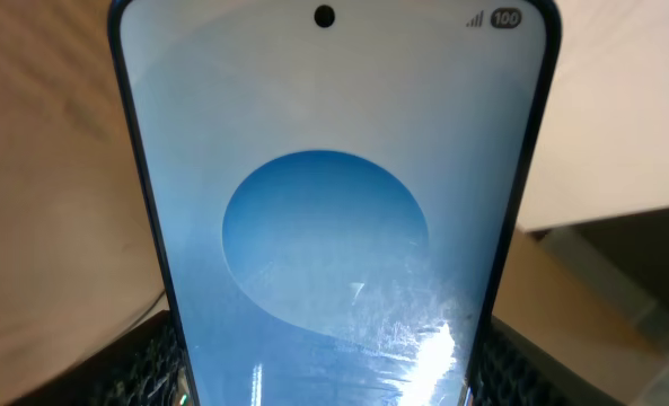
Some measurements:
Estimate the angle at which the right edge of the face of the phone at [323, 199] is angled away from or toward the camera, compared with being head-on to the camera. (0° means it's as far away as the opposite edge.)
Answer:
4 degrees toward the camera.
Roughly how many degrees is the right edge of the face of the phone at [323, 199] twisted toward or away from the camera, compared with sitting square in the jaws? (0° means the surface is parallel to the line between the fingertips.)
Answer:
2 degrees toward the camera.
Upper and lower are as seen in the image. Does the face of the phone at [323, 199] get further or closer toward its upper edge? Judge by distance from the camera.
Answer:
Closer.
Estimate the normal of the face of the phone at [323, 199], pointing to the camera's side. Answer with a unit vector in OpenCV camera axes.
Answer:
[-0.03, 0.38, -0.92]
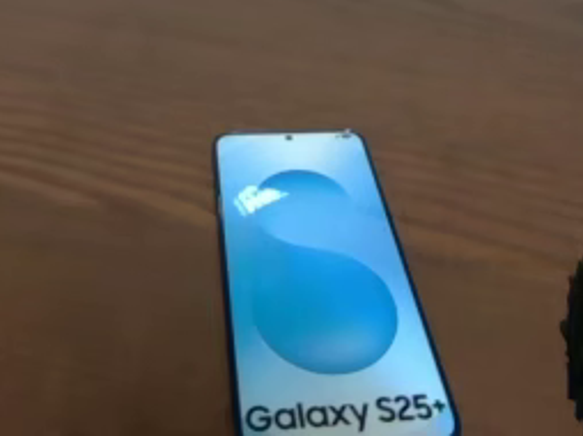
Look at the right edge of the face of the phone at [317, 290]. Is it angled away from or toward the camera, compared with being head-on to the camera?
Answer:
Away from the camera.
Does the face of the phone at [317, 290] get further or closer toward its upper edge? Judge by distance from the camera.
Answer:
Further.
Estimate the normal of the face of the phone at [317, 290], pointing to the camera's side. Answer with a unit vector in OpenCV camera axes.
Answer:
[0.10, -0.69, -0.71]
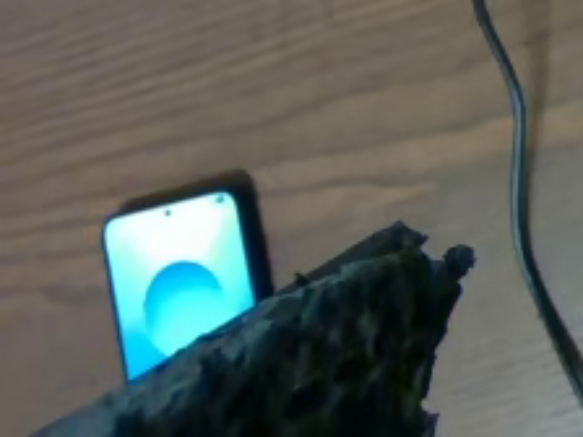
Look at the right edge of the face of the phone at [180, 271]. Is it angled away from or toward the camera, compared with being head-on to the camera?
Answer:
Toward the camera.
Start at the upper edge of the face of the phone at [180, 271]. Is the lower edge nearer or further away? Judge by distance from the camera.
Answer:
Further away.
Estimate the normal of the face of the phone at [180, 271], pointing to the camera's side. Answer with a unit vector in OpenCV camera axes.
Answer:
[-0.65, 0.19, -0.74]
